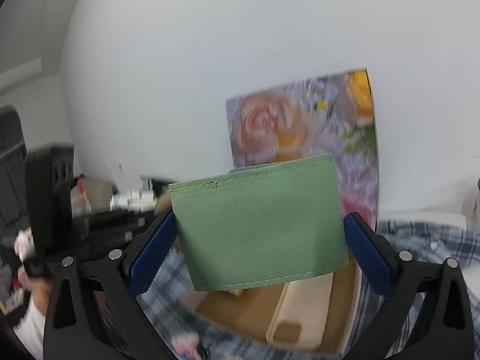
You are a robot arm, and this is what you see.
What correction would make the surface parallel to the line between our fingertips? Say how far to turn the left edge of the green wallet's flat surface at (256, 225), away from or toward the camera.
turn it toward the camera by 3 degrees
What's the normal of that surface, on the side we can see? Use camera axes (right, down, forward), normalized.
x=-0.14, y=0.01, z=-0.99
